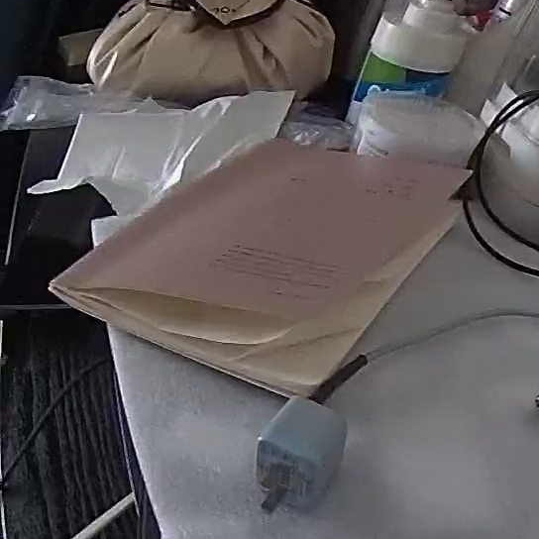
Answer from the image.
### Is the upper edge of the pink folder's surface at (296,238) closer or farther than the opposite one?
Farther

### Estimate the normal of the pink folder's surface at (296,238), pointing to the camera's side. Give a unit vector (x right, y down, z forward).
[0.01, -0.91, -0.42]

